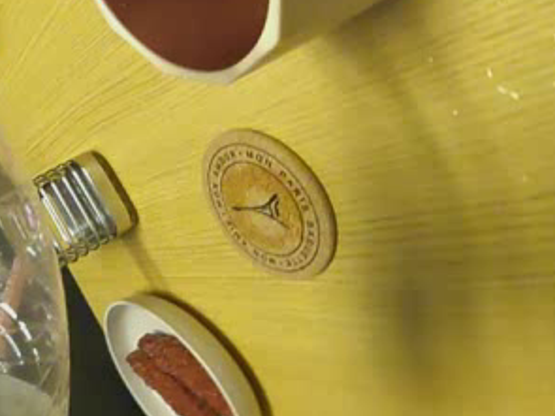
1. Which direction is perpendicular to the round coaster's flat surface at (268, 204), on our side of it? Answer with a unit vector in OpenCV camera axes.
x=-0.64, y=0.42, z=-0.64
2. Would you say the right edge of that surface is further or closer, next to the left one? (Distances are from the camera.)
Closer
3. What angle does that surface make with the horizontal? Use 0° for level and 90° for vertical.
1 deg
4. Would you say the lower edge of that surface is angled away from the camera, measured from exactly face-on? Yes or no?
Yes
